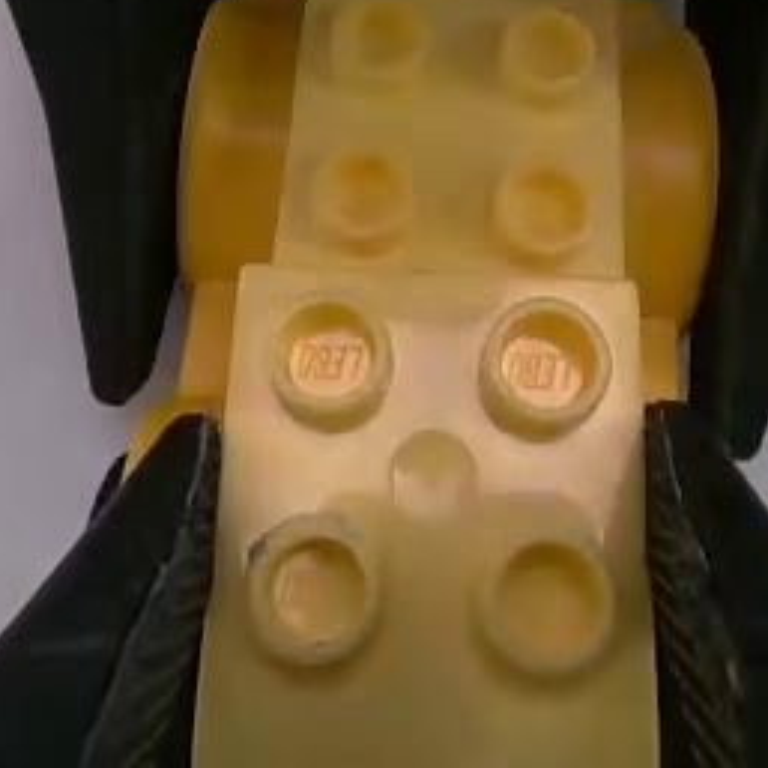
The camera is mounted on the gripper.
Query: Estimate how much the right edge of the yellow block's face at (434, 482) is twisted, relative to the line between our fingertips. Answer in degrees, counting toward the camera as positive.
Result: 0
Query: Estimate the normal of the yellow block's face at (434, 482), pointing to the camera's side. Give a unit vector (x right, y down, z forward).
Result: x=-0.02, y=-0.20, z=-0.98
